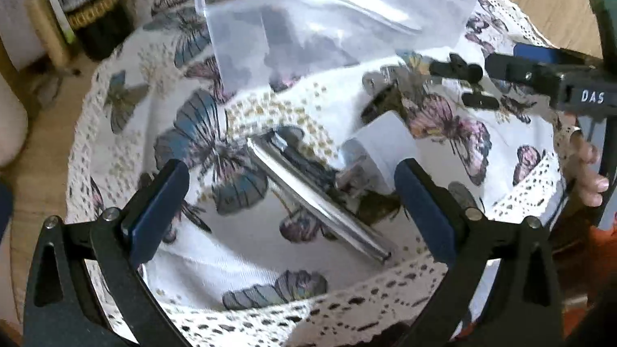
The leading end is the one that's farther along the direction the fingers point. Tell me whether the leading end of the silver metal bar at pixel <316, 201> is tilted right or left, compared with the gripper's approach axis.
left

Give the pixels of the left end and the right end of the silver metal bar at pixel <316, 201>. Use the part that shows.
<247, 138> and <389, 259>

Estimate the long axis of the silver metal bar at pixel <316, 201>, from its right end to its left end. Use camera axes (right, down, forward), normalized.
x=-0.74, y=-0.65, z=0.19

